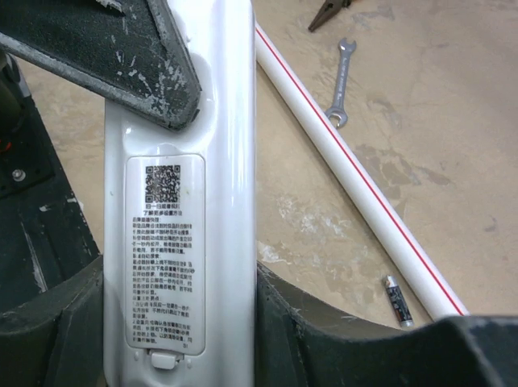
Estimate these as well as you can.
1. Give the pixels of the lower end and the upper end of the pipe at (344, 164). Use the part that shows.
(453, 320) and (248, 30)
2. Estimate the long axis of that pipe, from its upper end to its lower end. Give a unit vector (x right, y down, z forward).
x=0.45, y=0.82, z=-0.35
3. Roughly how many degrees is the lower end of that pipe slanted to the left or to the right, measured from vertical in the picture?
to the right by 35°
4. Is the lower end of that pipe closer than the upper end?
yes
